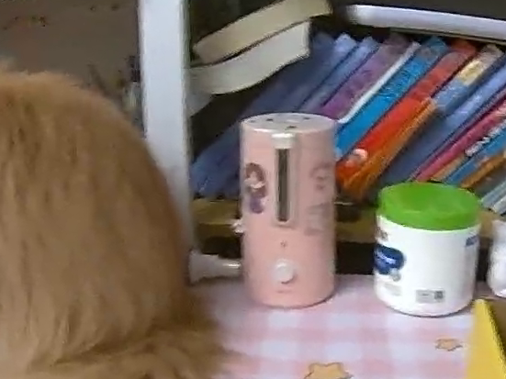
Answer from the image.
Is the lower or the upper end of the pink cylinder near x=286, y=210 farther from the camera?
lower
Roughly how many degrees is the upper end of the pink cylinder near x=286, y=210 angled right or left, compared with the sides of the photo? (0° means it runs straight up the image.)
3° left
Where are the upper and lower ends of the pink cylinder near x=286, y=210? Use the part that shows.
x=281, y=113 and x=291, y=308
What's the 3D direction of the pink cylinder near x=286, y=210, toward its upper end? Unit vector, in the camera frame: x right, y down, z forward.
x=-0.07, y=-0.95, z=-0.29
